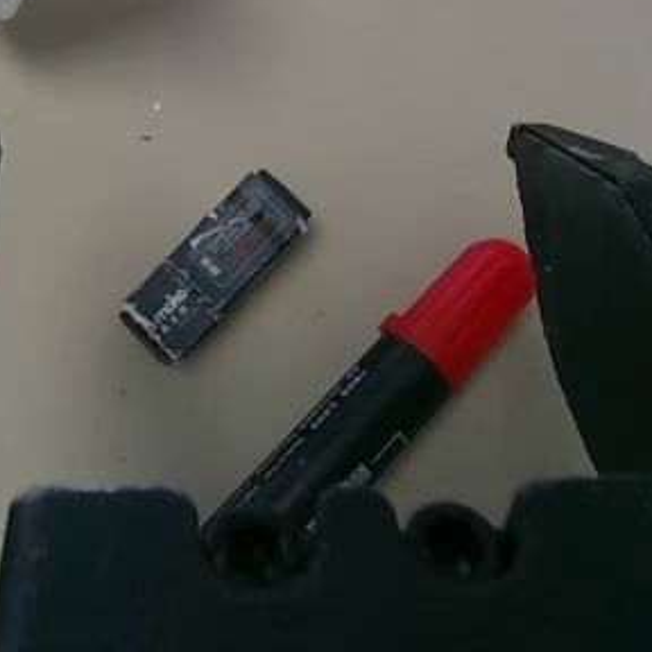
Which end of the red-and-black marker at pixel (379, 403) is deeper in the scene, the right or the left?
the right end

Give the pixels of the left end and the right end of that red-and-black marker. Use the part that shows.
(223, 551) and (530, 257)

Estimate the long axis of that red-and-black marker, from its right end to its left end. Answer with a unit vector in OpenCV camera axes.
x=-0.72, y=0.65, z=-0.25

